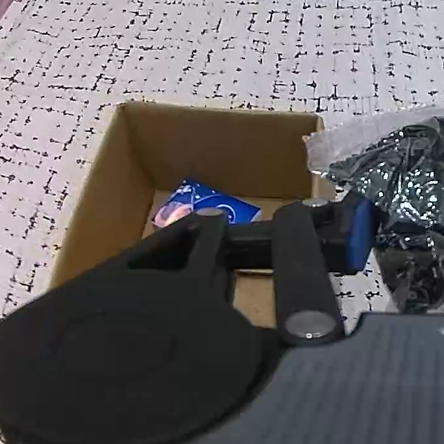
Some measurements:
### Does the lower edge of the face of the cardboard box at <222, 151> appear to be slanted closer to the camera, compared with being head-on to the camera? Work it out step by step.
Normal (right, down, forward): [-0.20, 0.82, -0.54]
Result: No

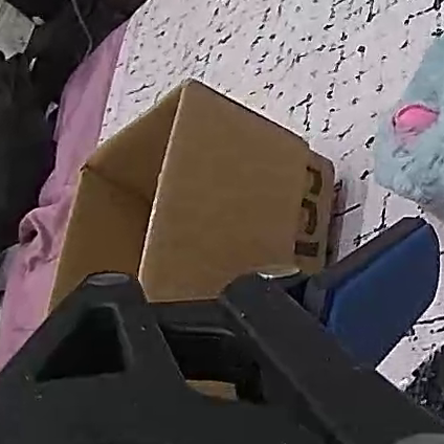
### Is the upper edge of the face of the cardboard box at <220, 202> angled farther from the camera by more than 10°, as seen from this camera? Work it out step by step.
Normal (right, down, forward): [0.45, -0.26, -0.85]
Result: Yes

